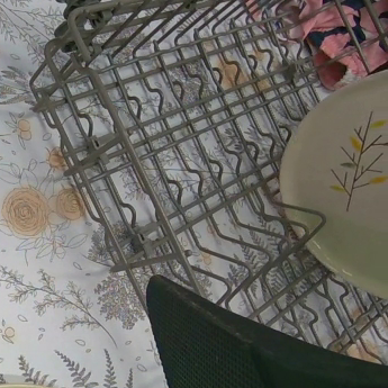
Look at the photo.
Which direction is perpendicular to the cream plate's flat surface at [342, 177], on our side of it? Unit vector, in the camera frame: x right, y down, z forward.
[-0.47, 0.28, -0.84]
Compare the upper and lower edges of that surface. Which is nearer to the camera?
The upper edge
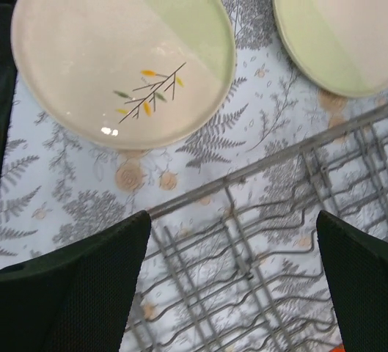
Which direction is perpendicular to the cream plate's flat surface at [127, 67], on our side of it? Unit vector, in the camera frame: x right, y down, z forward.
[0.09, -0.02, -1.00]
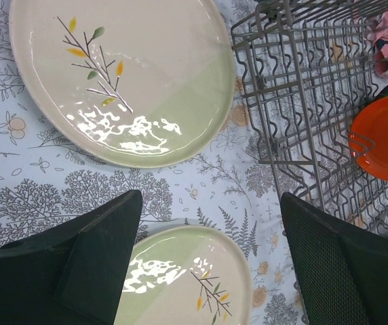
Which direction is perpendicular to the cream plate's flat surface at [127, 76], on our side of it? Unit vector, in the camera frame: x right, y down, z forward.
[0.52, 0.02, -0.86]
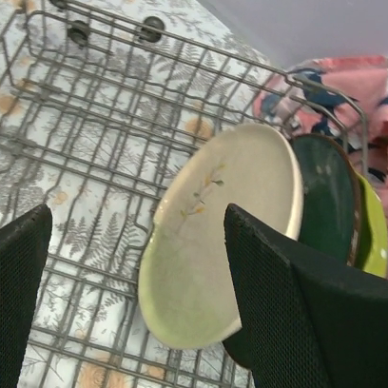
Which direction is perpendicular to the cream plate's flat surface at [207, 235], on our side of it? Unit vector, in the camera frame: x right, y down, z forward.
[-0.79, -0.42, -0.45]
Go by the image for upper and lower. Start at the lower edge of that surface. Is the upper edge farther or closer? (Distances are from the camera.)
Farther
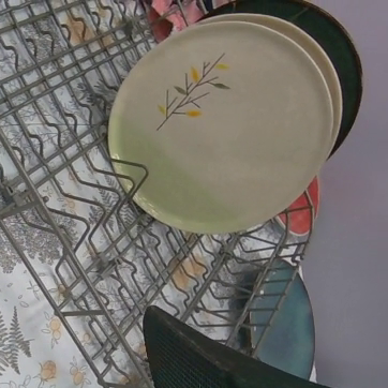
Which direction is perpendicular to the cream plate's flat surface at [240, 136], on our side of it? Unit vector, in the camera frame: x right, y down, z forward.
[-0.17, 0.22, -0.96]
